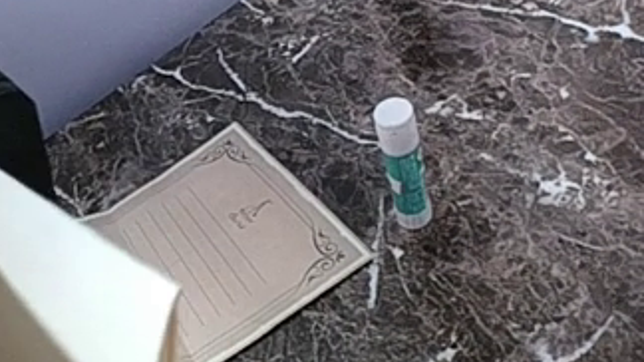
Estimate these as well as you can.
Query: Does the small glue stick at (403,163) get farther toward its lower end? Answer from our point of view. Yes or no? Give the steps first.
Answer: Ends: lower (416,228); upper (388,98)
Axis, upper to lower (right, down, forward): (0.24, 0.71, 0.67)
Result: Yes
